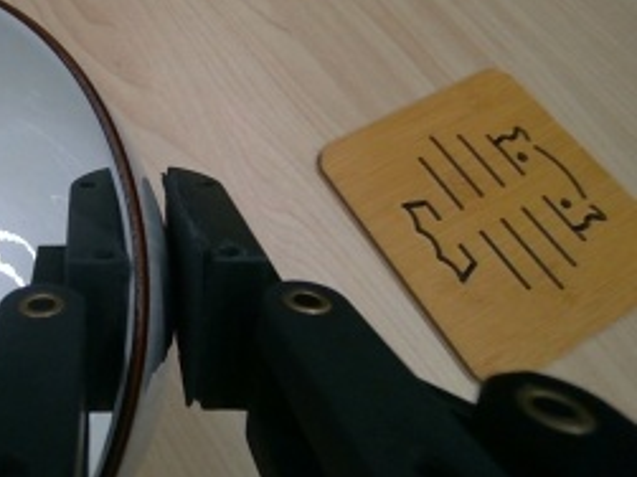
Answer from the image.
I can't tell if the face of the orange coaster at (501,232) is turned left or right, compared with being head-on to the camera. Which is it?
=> Right
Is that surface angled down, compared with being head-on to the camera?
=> No
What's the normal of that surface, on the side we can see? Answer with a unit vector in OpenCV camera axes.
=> [0.37, -0.34, -0.87]
